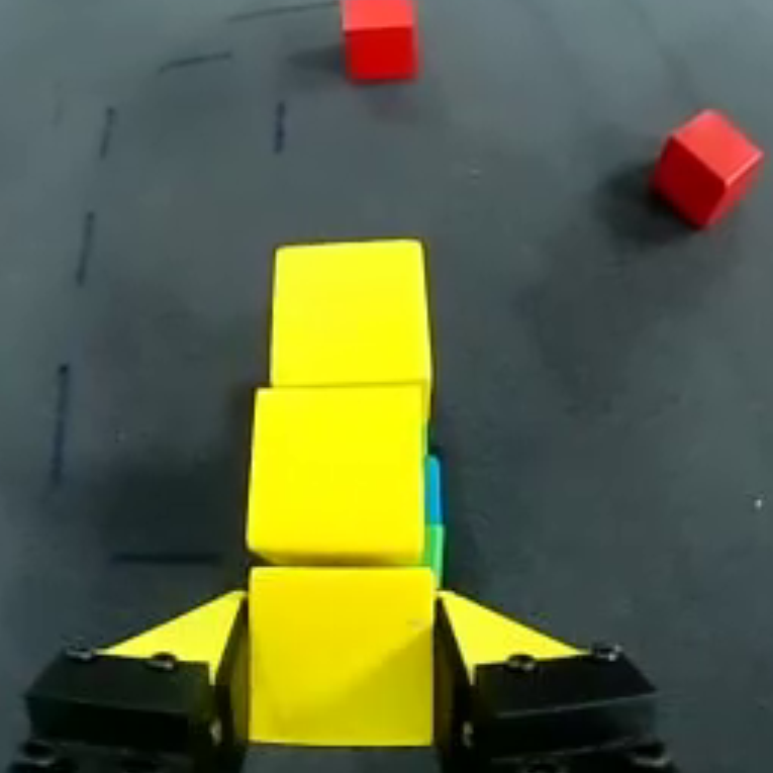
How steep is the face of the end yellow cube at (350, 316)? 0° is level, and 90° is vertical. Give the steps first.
Normal (right, down, forward): [-0.01, -0.32, -0.95]
Up: [-0.03, -0.36, -0.93]
Result: 3°
